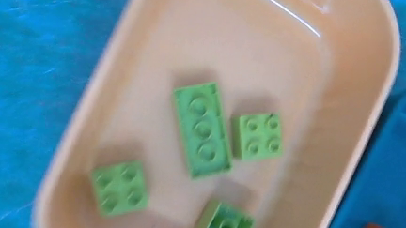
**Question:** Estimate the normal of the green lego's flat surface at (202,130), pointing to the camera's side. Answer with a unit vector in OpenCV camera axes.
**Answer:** (0.18, -0.06, -0.98)

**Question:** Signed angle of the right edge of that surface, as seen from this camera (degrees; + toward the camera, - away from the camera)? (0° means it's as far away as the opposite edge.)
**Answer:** -10

